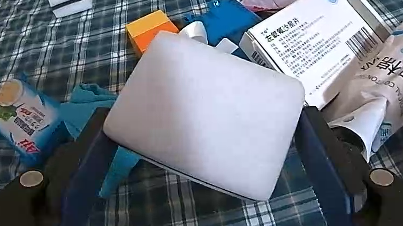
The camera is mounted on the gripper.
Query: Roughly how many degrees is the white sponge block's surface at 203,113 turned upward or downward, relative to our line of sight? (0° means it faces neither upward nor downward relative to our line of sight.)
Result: 16° upward
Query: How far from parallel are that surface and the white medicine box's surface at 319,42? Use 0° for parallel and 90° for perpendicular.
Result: 9°
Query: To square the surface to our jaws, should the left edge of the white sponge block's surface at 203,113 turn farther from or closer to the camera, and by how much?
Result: turn it 2° farther from the camera
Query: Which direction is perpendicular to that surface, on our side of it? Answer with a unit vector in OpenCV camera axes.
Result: x=0.02, y=-0.28, z=-0.96
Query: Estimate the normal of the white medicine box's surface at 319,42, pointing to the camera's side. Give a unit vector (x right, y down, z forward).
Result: x=0.19, y=-0.26, z=-0.95
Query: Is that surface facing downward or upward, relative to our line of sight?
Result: upward
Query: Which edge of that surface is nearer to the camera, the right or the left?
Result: the left edge
